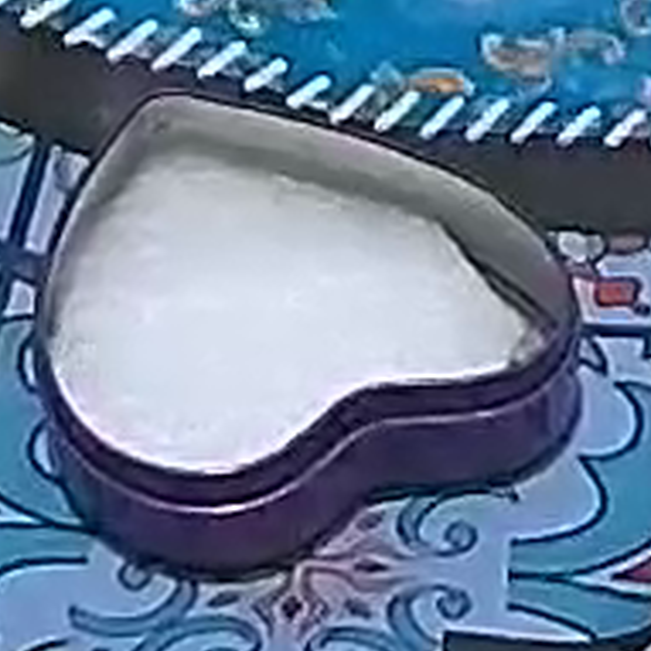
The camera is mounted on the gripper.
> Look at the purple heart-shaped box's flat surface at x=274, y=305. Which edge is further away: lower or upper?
Upper
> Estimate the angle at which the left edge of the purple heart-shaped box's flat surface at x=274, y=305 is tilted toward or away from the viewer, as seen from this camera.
5° away
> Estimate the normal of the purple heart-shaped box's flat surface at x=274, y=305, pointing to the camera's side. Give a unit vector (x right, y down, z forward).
x=-0.06, y=-0.68, z=-0.73
